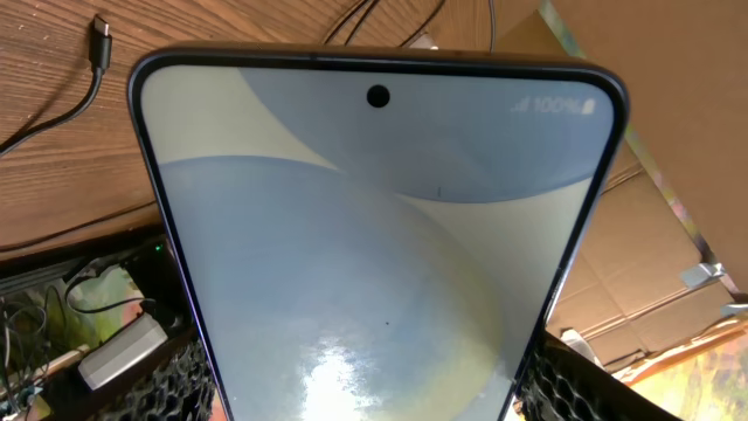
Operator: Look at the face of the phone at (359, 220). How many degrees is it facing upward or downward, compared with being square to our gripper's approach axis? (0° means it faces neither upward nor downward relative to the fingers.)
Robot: 4° downward
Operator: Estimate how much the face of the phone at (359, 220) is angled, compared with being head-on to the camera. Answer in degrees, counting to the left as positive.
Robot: 3
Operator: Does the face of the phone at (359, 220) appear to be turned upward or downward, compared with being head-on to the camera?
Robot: Downward
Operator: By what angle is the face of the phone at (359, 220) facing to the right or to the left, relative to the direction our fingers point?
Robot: 1° to the left
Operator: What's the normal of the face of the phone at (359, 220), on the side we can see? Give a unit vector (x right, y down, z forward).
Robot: x=-0.02, y=0.50, z=-0.86
